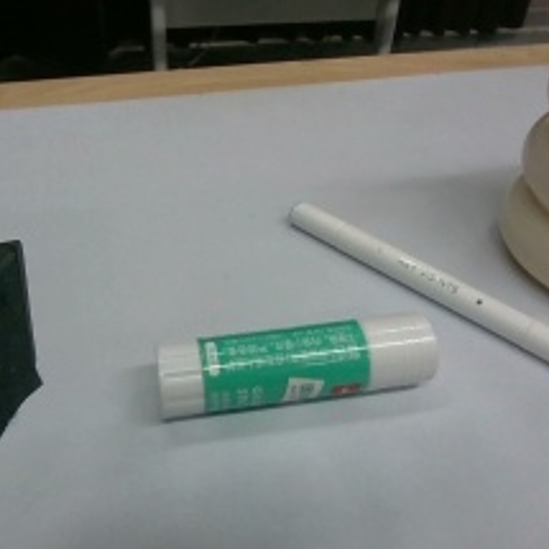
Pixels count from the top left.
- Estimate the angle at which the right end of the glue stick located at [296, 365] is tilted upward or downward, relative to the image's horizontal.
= Upward by 7 degrees.
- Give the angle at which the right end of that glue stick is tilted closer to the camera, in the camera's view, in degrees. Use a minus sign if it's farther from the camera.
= -13
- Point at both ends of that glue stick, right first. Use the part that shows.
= [437, 347] and [159, 383]
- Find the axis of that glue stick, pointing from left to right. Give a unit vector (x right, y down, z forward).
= x=0.97, y=-0.10, z=0.20
